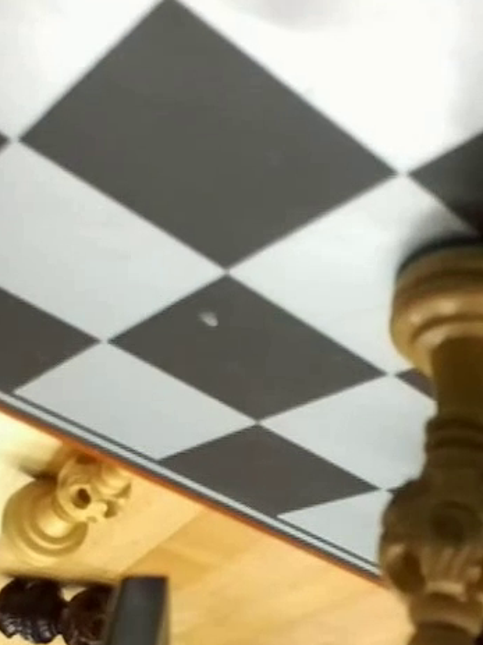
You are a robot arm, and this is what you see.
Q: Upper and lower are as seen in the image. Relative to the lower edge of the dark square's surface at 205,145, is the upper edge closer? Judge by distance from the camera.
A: Yes
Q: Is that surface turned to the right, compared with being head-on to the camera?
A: No
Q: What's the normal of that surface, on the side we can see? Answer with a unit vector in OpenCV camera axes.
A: (-0.19, 0.84, -0.50)
